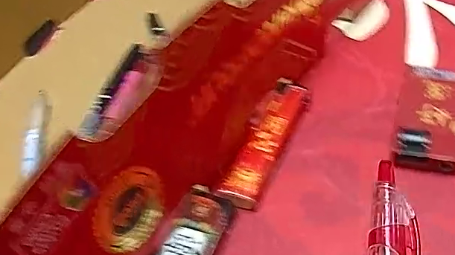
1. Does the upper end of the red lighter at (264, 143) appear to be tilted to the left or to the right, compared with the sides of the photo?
right
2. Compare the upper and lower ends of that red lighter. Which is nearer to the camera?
lower
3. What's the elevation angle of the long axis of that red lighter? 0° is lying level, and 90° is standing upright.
1 deg
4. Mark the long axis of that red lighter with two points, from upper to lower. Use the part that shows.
(297, 83) and (232, 205)
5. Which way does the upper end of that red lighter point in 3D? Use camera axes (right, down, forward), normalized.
x=0.44, y=-0.72, z=0.54
